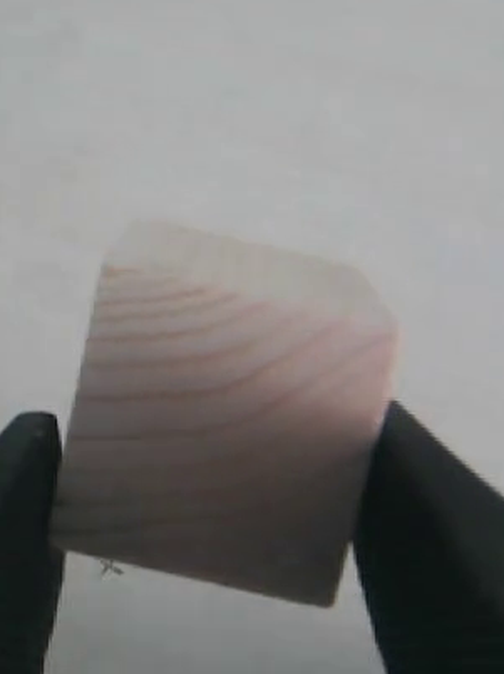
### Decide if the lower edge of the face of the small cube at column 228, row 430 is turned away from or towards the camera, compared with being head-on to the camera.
Away

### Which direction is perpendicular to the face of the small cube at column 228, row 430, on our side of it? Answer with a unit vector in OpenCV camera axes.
x=0.02, y=0.18, z=-0.98

